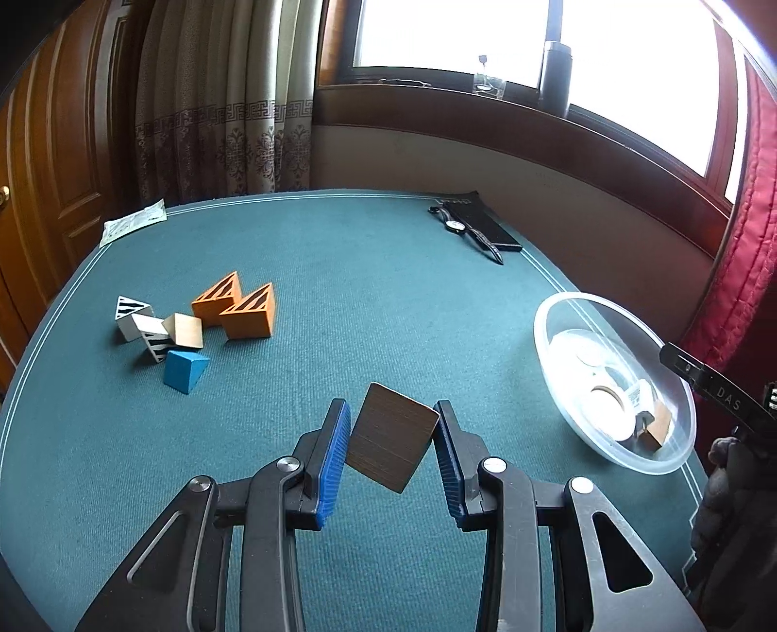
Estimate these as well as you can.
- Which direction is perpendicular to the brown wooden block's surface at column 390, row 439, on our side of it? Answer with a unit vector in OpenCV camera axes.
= [-0.33, -0.08, -0.94]
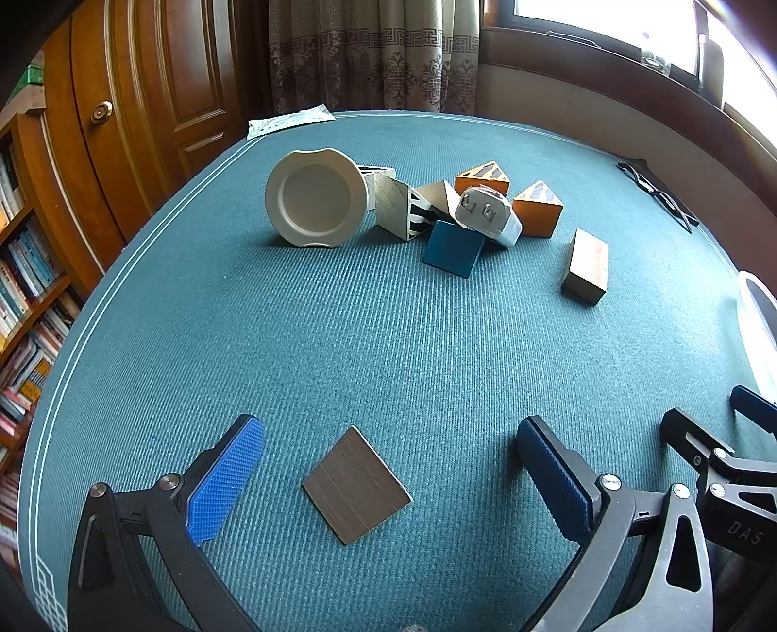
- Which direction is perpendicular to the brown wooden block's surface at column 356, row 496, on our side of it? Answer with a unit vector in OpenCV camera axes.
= [-0.48, -0.27, -0.83]
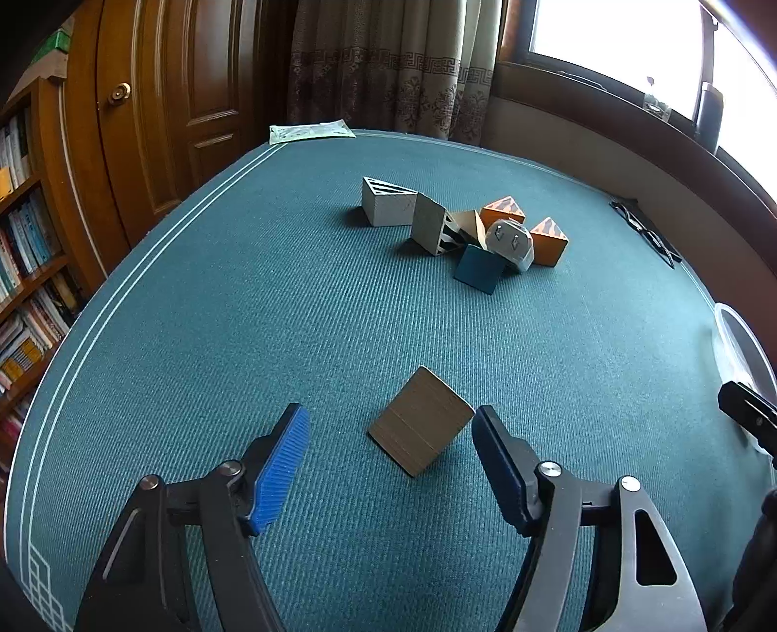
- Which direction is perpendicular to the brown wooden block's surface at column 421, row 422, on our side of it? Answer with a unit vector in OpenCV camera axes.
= [-0.42, -0.13, -0.90]
